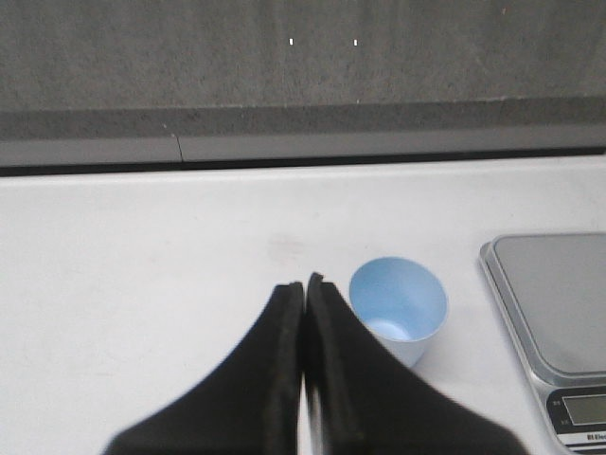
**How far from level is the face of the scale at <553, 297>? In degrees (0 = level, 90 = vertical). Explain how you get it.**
Normal (right, down, forward): (-0.03, -0.66, -0.75)
Up: (0.01, -0.68, -0.73)
Result: 3 degrees

